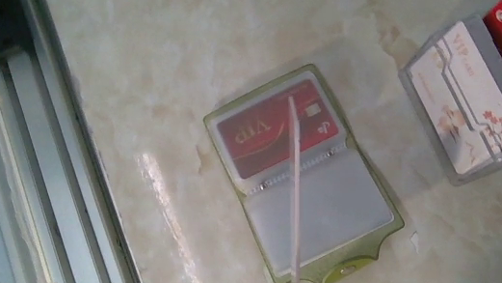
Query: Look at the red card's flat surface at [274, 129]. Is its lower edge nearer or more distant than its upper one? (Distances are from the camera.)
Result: nearer
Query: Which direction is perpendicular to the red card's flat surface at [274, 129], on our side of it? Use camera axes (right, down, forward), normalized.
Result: x=-0.22, y=-0.35, z=-0.91
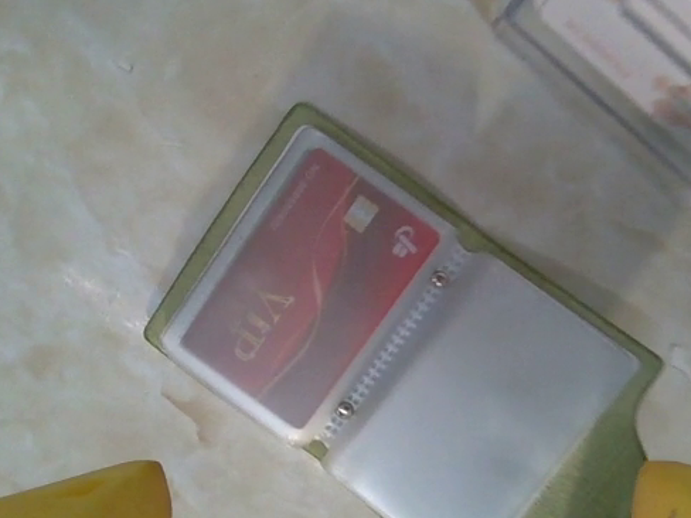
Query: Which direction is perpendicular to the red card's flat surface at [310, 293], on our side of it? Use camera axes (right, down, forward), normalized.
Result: x=-0.15, y=0.05, z=-0.99
